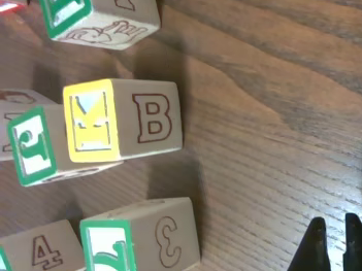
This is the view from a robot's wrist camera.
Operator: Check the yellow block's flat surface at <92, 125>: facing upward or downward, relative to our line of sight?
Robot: downward
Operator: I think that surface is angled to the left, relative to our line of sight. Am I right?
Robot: yep
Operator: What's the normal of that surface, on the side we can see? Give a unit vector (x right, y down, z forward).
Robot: x=-0.71, y=0.13, z=-0.69
